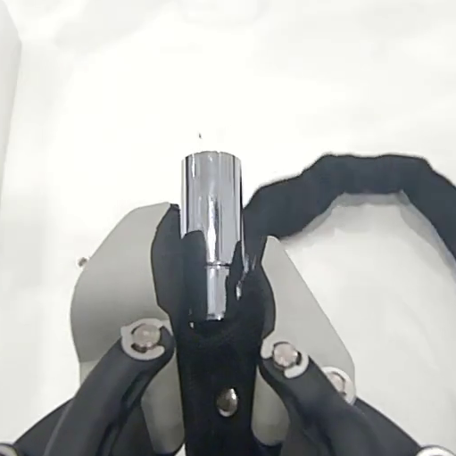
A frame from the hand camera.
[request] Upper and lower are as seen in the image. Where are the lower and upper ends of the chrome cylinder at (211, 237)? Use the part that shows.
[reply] (213, 321) and (209, 152)
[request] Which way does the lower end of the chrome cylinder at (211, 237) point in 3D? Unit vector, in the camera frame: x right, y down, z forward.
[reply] x=0.03, y=0.88, z=-0.48
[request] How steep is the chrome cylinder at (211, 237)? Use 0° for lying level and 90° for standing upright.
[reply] 5 deg
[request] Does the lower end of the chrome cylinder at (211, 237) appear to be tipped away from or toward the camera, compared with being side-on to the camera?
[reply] toward the camera
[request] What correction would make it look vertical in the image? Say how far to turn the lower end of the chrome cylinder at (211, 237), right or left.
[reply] turn it left by 1 deg
